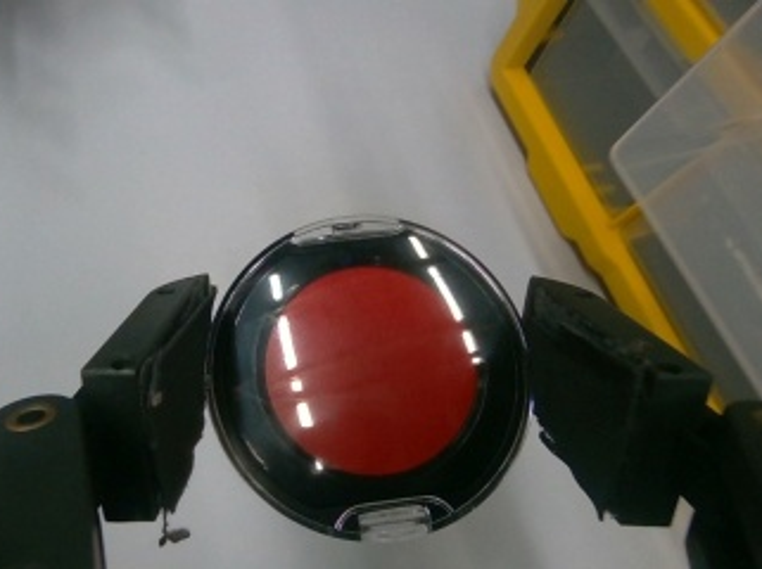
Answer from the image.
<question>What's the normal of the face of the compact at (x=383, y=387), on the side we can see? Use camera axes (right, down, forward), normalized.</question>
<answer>(0.12, -0.36, -0.93)</answer>
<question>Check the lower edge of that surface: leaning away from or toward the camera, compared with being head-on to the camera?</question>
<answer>toward</answer>
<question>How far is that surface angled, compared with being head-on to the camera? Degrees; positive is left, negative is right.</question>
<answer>-8</answer>
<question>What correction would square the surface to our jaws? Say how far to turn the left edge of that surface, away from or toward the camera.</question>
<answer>0 degrees</answer>
